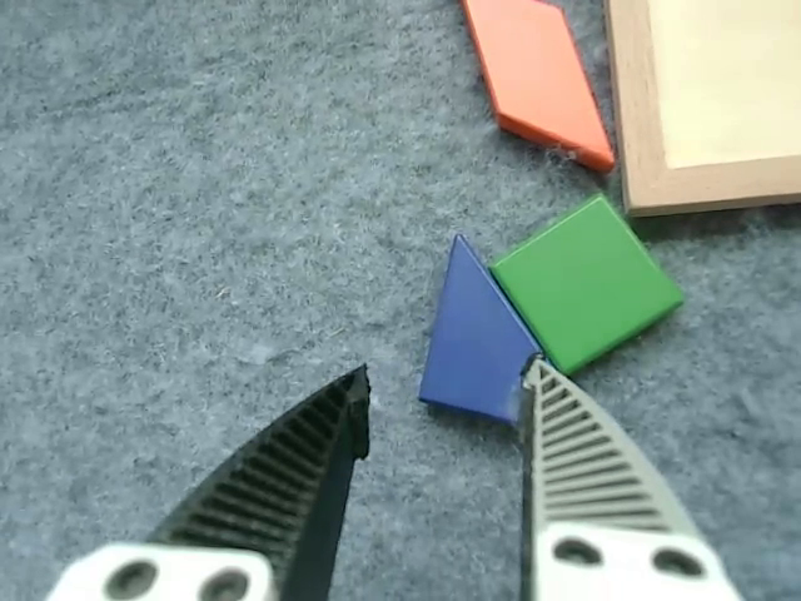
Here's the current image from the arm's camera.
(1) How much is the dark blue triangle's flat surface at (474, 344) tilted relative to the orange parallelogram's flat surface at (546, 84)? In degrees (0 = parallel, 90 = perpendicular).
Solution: 4°.
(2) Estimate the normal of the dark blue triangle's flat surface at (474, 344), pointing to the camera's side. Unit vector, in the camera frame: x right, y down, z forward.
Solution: (-0.26, -0.16, -0.95)
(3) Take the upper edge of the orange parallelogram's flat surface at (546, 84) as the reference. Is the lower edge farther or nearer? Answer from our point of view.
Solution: Nearer.
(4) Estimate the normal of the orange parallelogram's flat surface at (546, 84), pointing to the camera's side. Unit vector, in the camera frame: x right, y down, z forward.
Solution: (-0.20, -0.17, -0.96)
